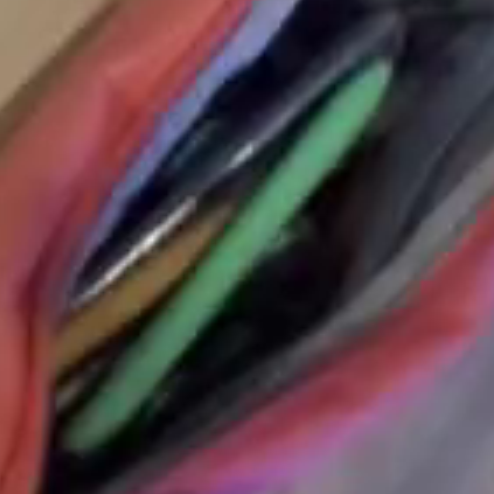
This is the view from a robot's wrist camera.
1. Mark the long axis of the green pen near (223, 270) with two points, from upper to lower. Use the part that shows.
(390, 61) and (75, 453)
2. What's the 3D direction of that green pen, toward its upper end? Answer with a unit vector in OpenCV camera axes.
(0.54, -0.76, 0.36)
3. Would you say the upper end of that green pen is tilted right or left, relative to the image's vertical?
right
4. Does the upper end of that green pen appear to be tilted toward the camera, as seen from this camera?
no
